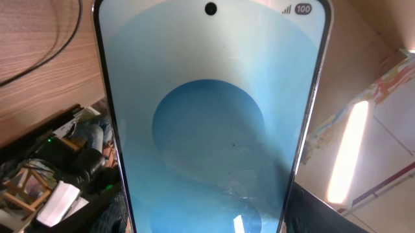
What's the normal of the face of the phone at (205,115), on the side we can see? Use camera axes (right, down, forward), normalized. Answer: (-0.01, 0.39, -0.92)
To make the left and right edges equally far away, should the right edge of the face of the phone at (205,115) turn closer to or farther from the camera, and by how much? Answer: Turn it 1° farther from the camera
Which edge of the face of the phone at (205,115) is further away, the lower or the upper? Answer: Lower
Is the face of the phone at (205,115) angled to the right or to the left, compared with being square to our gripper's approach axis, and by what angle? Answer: 0°
